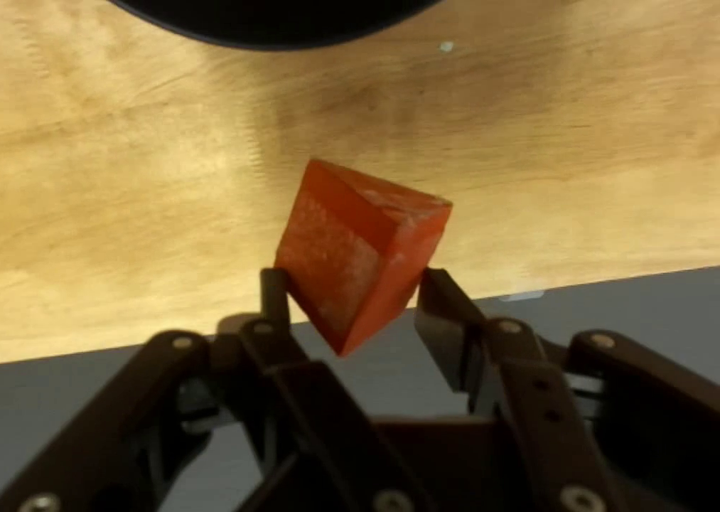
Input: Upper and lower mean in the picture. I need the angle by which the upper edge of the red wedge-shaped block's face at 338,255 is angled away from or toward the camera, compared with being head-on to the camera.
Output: 7° toward the camera
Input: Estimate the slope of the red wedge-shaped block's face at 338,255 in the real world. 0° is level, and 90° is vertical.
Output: 57°
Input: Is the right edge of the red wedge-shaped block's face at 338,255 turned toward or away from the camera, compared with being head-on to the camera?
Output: Toward the camera
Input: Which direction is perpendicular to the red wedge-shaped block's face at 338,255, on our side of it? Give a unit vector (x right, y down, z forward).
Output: x=-0.67, y=0.08, z=-0.74
